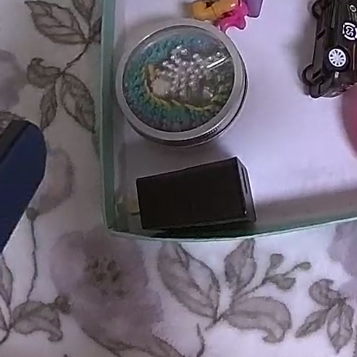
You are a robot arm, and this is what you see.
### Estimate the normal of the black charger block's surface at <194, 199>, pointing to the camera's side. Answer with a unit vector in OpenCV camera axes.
x=-0.34, y=-0.11, z=-0.93

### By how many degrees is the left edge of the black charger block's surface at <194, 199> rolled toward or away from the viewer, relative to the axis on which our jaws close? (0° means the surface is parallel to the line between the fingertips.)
14° away

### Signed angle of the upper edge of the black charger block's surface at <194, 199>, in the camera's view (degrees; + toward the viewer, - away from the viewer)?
-4

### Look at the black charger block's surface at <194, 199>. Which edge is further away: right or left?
left

